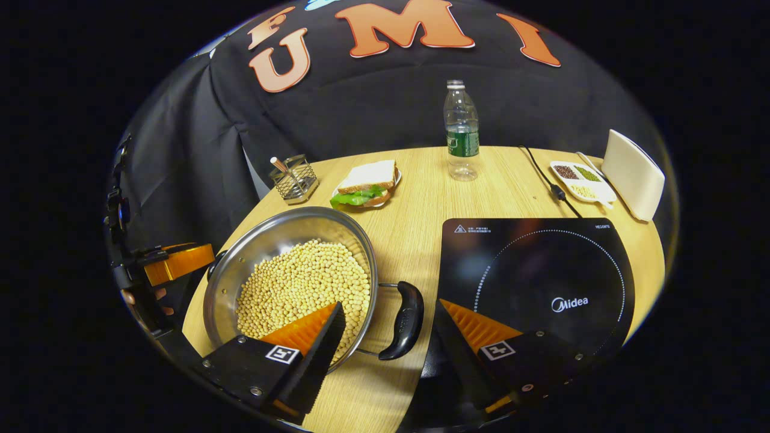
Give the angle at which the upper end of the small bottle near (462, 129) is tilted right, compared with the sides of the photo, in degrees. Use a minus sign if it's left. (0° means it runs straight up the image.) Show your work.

Ends: upper (456, 80); lower (463, 180)
Result: -4

